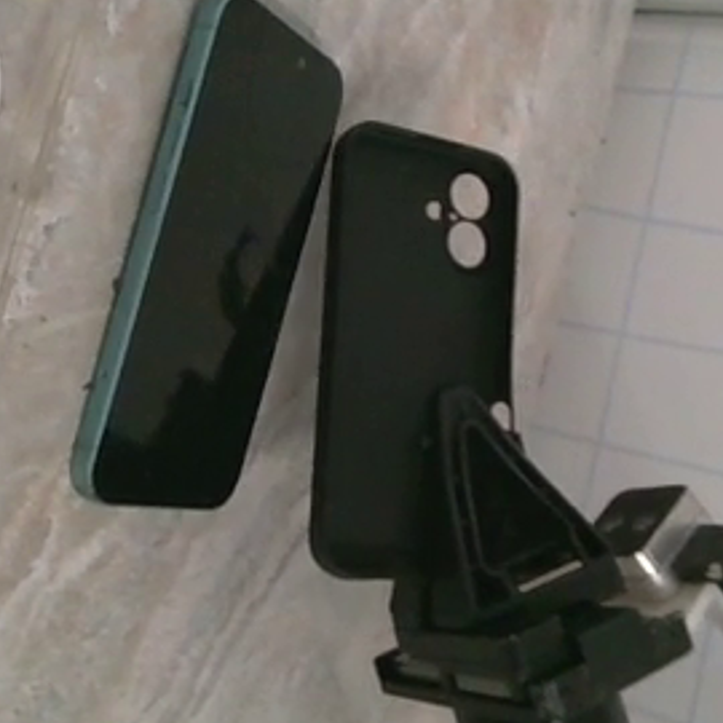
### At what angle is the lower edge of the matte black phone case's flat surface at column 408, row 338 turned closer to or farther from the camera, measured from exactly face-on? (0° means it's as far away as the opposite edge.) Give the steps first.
Normal (right, down, forward): [0.56, -0.04, -0.83]
Result: closer by 4°

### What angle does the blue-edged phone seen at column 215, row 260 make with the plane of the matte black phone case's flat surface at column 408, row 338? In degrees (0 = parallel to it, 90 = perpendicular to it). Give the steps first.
Ends: upper column 283, row 5; lower column 148, row 512
Axis, lower to upper (right, down, forward): [0.25, -0.97, 0.02]
Other normal: [0.56, -0.04, -0.83]
Result: 9°

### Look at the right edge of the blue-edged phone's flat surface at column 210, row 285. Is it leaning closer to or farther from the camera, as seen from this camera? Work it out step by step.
Normal (right, down, forward): [0.85, 0.21, -0.48]
Result: farther

